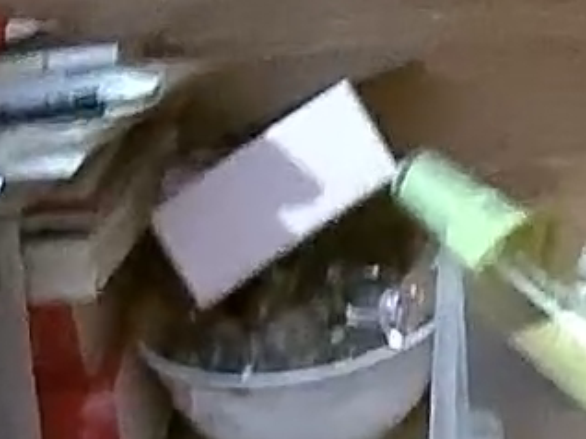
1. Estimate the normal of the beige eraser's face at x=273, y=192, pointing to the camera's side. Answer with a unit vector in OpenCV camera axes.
x=-0.11, y=0.07, z=-0.99
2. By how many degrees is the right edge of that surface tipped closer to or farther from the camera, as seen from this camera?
7° closer to the camera
